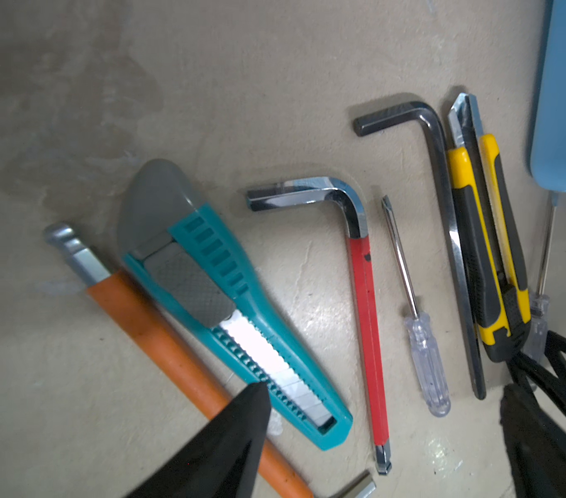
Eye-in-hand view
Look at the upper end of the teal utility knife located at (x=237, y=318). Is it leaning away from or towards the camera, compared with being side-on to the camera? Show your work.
Ends: upper (x=115, y=176); lower (x=343, y=441)
Axis, lower to upper (right, down, forward): [-0.52, -0.79, -0.33]
Result: towards the camera
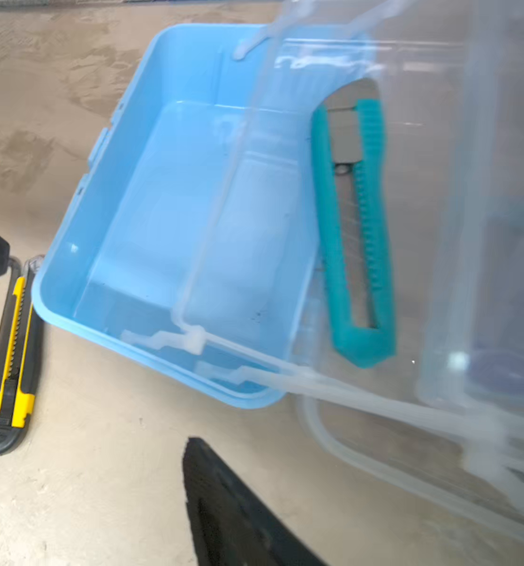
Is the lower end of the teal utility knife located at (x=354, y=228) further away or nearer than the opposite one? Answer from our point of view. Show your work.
Ends: lower (x=361, y=367); upper (x=347, y=83)
Axis, upper to lower (right, down, forward): [-0.03, 0.94, -0.33]
Result: nearer
